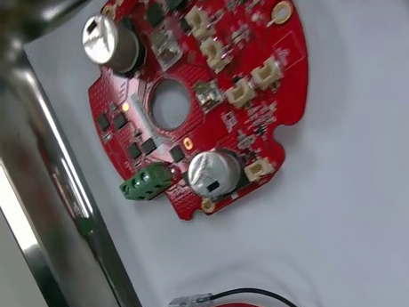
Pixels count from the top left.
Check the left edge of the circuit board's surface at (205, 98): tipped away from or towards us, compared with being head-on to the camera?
Away from us.
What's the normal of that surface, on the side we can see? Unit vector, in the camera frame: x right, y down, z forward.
(-0.40, 0.01, -0.91)
